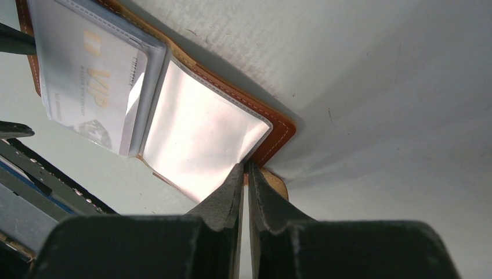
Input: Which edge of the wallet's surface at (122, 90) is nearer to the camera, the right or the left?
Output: Right
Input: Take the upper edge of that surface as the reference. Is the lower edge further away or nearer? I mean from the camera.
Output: Further away
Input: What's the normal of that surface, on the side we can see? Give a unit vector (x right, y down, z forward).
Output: x=-0.22, y=0.64, z=-0.74
